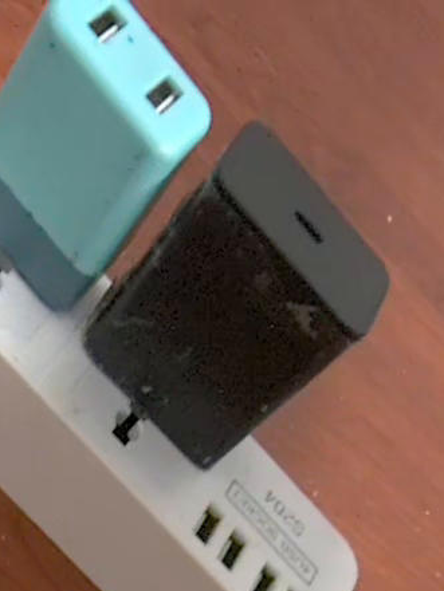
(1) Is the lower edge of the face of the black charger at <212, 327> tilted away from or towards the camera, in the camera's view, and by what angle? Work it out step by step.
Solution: Normal (right, down, forward): x=-0.22, y=0.38, z=-0.90
Result: away by 25 degrees
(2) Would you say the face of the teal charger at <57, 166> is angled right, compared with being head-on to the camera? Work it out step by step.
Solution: Normal (right, down, forward): x=-0.27, y=0.35, z=-0.90
Result: nope
